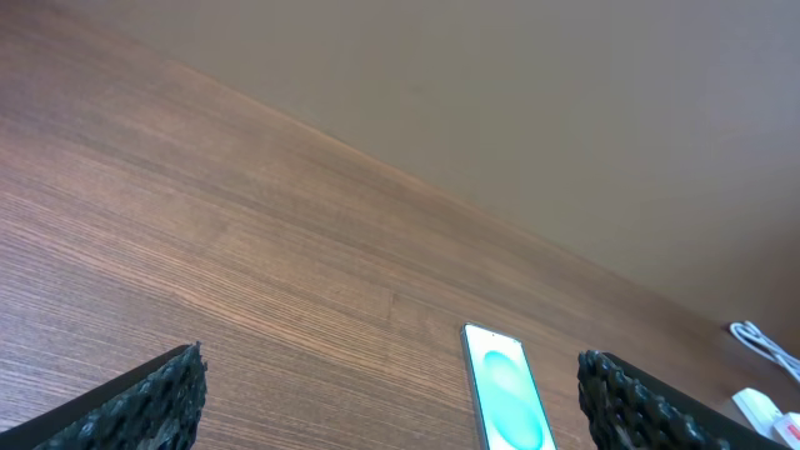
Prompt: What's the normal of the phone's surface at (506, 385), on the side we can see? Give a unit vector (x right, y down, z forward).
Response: (0.42, -0.76, -0.50)

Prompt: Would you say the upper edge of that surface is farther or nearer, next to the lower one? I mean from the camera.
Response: Farther.

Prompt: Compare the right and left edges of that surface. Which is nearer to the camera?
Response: The left edge.

